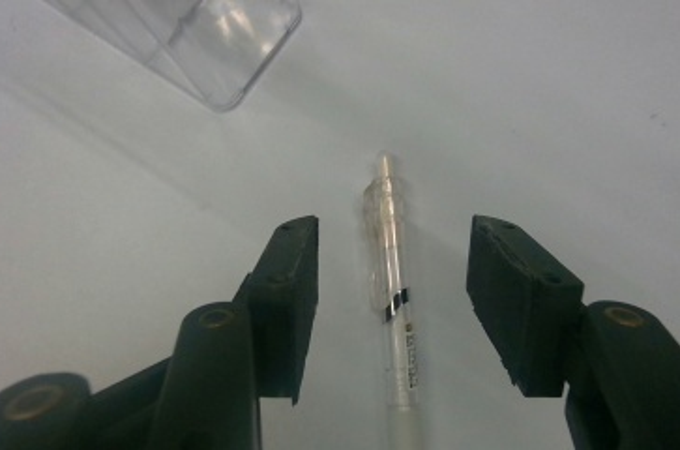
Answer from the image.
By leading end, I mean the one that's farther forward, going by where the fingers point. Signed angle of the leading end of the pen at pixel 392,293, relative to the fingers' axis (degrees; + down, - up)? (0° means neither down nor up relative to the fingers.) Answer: -63
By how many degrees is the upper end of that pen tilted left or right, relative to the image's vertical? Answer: 6° left
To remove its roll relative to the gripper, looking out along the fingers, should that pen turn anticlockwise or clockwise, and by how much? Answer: Turn it 7° clockwise
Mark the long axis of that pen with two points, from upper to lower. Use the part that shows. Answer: 377,155 and 409,449
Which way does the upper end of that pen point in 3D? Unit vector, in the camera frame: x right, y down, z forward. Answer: x=-0.09, y=-0.98, z=0.16
